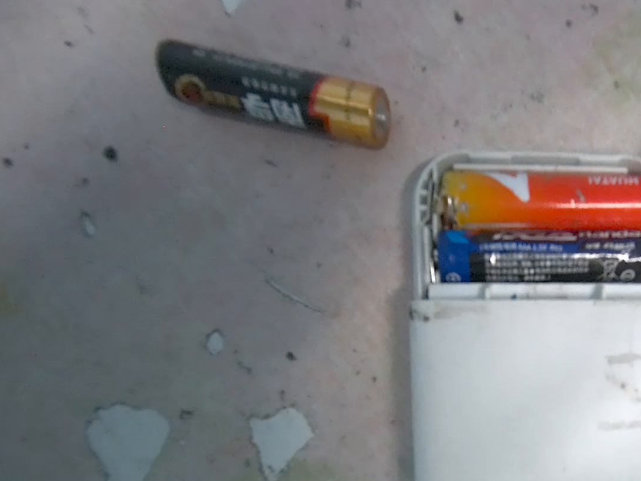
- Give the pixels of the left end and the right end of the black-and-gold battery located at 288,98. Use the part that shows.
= 158,69 and 390,120
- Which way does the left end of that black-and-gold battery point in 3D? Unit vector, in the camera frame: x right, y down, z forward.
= [-0.87, -0.12, 0.48]
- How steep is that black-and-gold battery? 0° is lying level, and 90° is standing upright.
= 0°
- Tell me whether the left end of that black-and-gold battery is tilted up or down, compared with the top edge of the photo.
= Up
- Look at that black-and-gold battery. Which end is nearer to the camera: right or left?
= Right
